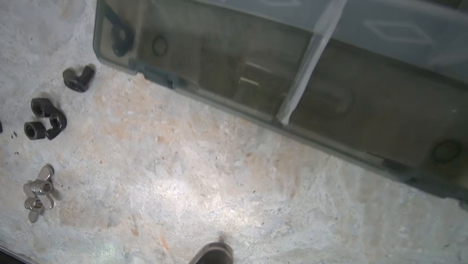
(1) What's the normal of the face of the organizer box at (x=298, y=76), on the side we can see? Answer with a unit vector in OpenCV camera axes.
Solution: [-0.09, 0.09, -0.99]
